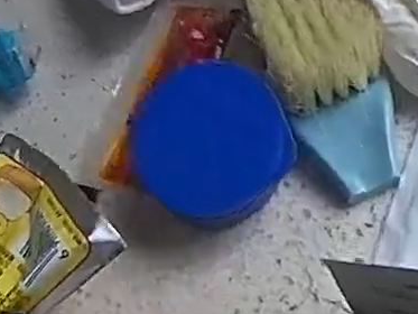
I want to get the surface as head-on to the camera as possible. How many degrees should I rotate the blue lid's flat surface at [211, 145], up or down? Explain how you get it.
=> Normal (right, down, forward): (-0.22, -0.31, -0.92)
Result: Turn it down by 20°.
